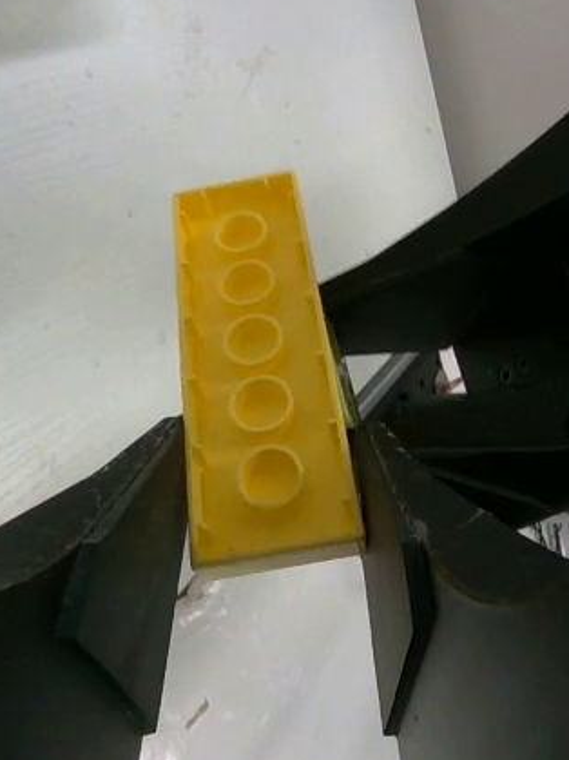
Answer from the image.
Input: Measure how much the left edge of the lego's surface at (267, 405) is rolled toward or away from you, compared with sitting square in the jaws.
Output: 6 deg away
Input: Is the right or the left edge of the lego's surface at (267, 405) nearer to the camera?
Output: Right
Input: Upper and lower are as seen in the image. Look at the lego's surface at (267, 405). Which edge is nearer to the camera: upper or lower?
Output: Lower
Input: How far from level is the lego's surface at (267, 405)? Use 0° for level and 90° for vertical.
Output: 68 deg
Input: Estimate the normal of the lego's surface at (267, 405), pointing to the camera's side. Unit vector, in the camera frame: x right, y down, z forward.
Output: x=-0.15, y=-0.52, z=-0.84
